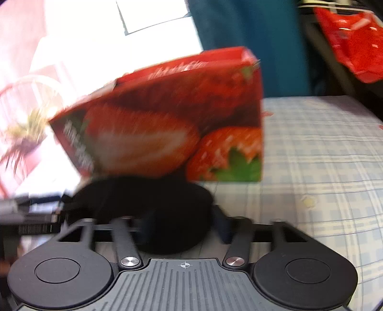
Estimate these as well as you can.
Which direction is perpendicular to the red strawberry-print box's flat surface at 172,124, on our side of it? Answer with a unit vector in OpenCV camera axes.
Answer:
(-0.24, 0.61, -0.75)
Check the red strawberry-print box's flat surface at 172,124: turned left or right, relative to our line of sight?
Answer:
Left.
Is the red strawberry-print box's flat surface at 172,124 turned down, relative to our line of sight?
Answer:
Yes.
